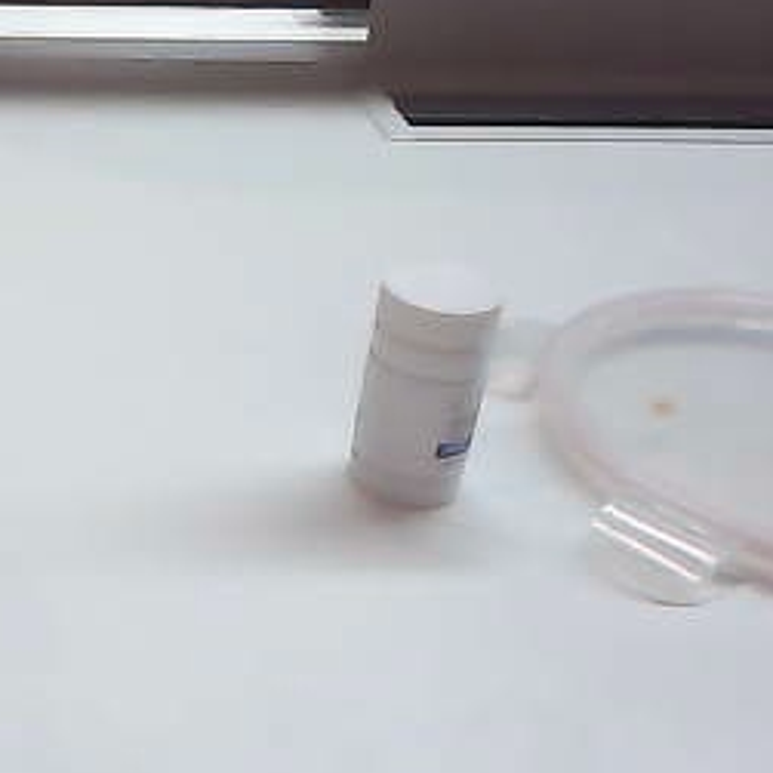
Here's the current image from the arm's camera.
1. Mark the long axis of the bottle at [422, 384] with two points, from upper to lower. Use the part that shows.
[446, 264] and [399, 502]
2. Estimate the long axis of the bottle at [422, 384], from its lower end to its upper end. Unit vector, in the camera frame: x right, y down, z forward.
[0.15, -0.85, -0.50]
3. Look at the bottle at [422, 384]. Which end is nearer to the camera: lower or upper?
upper
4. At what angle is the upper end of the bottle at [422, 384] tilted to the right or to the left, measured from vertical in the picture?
11 deg right
